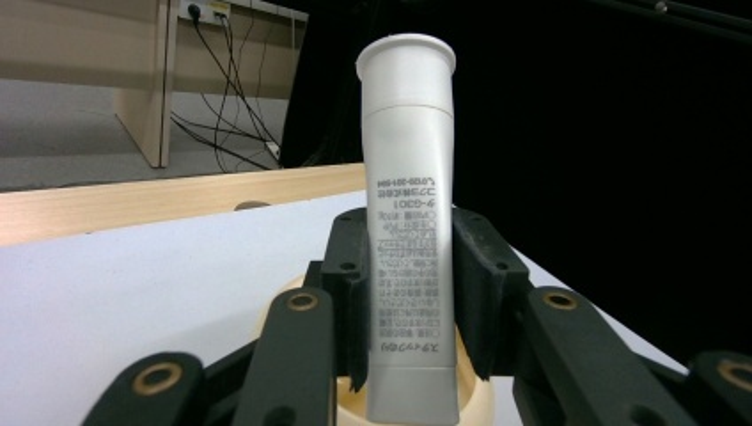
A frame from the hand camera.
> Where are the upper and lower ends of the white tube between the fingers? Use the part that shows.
(405, 34) and (414, 422)
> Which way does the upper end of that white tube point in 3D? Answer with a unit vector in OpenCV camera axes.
[-0.01, -0.98, 0.18]
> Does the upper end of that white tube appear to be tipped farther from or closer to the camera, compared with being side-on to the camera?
farther from the camera
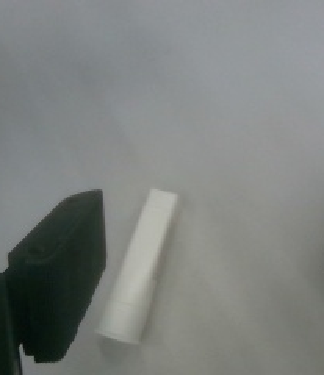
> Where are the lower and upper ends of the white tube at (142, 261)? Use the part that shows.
(117, 340) and (164, 190)
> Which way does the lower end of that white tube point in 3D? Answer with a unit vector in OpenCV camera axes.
[-0.28, 0.88, -0.39]
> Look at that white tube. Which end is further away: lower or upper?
the upper end
